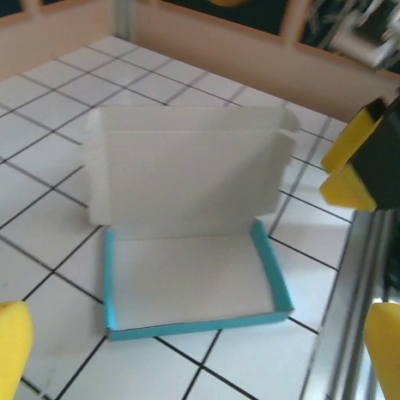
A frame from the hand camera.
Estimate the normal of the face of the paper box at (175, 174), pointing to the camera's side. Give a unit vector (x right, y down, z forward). [0.19, 0.63, -0.75]
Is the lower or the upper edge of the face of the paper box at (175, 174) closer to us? Upper.
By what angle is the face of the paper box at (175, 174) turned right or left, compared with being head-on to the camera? Right by 10°.
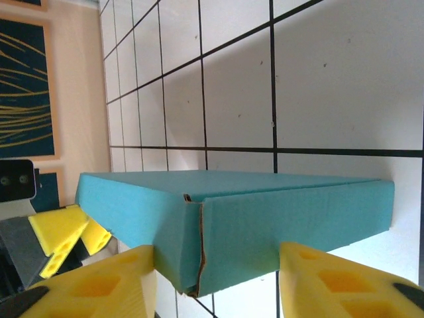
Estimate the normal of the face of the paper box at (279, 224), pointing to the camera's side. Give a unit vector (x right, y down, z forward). [0.55, 0.04, -0.83]
